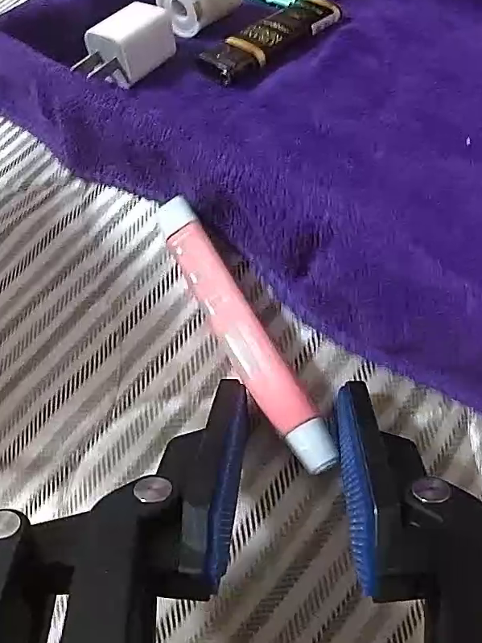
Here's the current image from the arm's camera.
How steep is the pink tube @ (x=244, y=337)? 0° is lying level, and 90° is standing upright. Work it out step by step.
Ends: lower (x=327, y=469); upper (x=166, y=203)
Axis, upper to lower (right, down, forward): [0.50, 0.83, -0.26]
Up: [-0.10, -0.44, -0.89]
Result: 10 degrees
